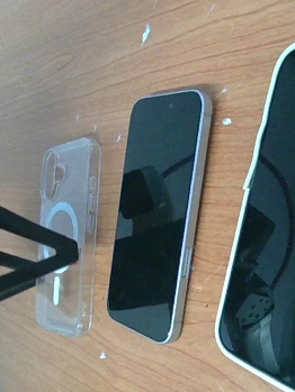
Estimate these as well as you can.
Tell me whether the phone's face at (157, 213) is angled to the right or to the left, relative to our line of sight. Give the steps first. Normal (right, down, forward): (-0.79, -0.12, -0.59)
Result: To the left
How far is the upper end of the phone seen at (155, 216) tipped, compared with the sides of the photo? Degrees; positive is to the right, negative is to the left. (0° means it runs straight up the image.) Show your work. Ends: upper (172, 85); lower (140, 341)
Result: 7
